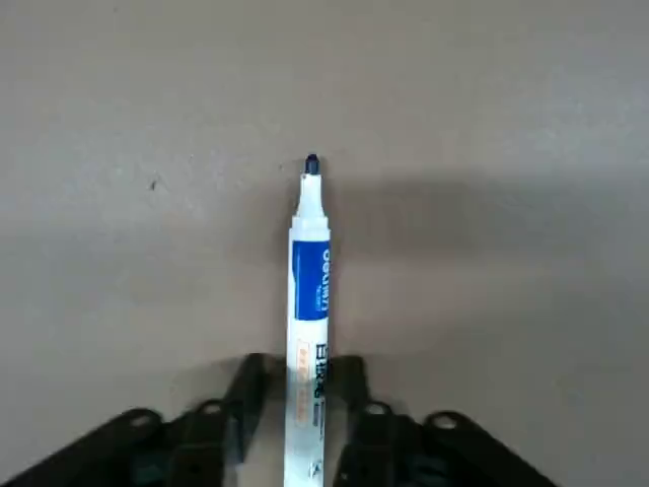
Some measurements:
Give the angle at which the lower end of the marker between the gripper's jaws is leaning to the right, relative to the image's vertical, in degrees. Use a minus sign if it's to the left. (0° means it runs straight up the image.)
-1

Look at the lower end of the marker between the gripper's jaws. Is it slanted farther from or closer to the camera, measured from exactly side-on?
farther from the camera

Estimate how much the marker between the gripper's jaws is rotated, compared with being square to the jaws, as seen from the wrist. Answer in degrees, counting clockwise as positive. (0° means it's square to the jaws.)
2

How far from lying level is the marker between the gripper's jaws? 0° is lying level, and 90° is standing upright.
1 degree

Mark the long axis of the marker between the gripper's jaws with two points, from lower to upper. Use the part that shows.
(304, 486) and (311, 154)

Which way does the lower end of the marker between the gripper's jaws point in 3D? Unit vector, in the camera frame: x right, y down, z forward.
[-0.02, 1.00, 0.07]

